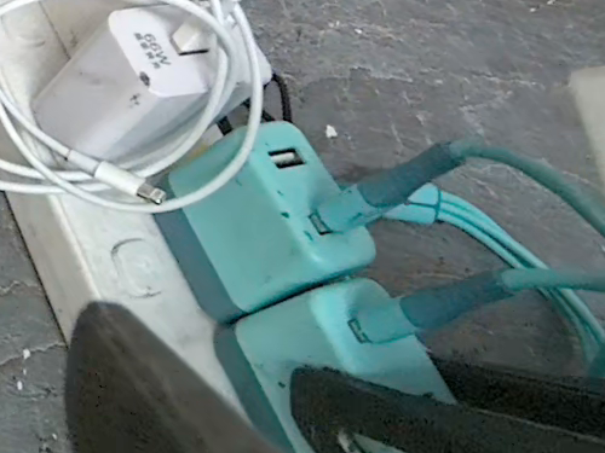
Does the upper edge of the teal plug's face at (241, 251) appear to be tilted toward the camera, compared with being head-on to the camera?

yes

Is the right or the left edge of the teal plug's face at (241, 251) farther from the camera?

left

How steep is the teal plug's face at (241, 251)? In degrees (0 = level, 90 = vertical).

85°

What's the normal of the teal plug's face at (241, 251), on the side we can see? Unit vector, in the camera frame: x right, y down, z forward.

[-0.58, 0.23, -0.78]

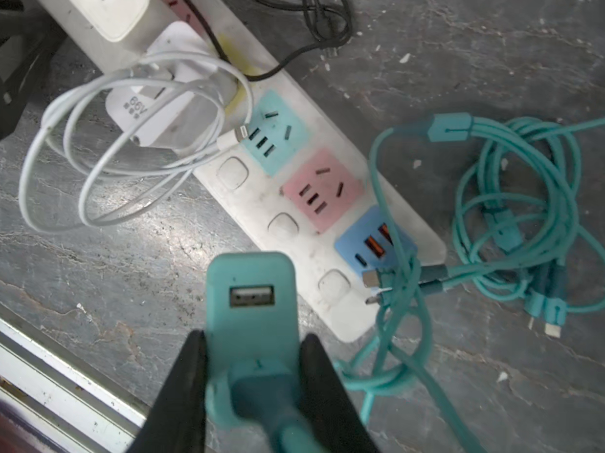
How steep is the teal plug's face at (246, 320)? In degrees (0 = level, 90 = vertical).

26°

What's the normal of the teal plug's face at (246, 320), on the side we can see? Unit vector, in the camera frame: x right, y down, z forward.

[0.22, -0.15, -0.96]

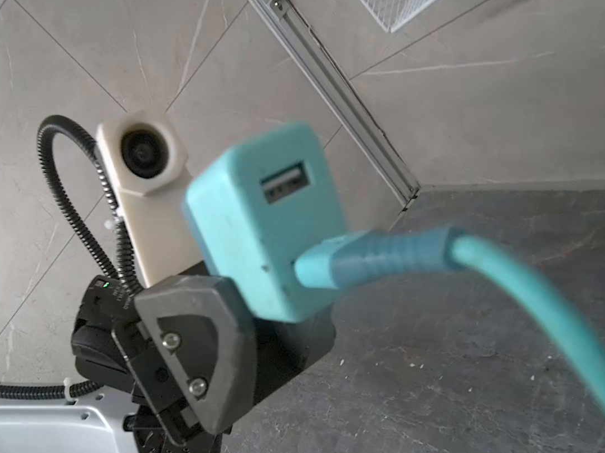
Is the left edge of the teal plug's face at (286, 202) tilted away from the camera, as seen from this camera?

no

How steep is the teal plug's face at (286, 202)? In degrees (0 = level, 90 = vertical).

83°

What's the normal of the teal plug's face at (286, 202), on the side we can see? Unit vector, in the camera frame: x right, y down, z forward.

[0.40, -0.15, -0.91]

